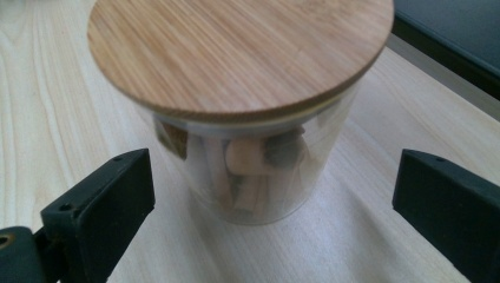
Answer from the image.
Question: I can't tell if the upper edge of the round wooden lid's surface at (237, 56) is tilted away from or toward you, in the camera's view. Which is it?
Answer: Away.

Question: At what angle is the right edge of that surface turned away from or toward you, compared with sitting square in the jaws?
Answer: Toward by 4°.

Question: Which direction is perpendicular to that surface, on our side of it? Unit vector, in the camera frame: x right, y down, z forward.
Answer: (-0.06, -0.50, -0.86)

